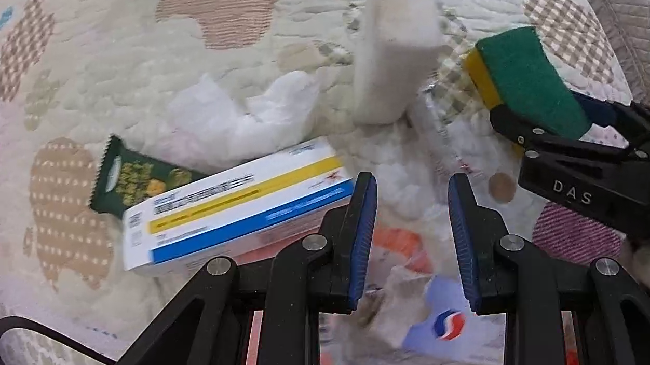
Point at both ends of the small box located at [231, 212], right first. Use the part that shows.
[347, 168] and [118, 252]

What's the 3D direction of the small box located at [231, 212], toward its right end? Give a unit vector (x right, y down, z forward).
[0.90, -0.37, 0.21]

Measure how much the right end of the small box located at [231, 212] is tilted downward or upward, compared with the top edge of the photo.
Up by 20 degrees

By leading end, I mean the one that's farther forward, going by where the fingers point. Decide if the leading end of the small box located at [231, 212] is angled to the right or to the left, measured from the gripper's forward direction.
Right

